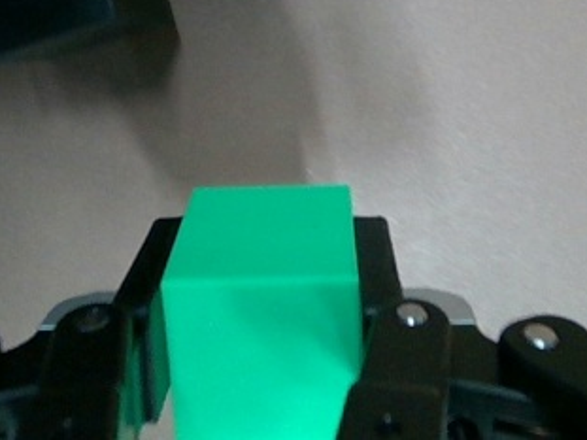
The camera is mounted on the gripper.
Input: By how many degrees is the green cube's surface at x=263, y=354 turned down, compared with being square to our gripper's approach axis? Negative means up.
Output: 0
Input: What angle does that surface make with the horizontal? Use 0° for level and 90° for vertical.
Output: 9 degrees
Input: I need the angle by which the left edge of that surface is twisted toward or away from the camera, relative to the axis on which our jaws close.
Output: Away by 3 degrees
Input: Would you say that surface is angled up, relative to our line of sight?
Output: Nope
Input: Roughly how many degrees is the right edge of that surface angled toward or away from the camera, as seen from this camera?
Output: Toward by 7 degrees
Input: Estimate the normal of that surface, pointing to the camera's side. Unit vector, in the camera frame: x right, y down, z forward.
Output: [-0.08, 0.41, -0.91]
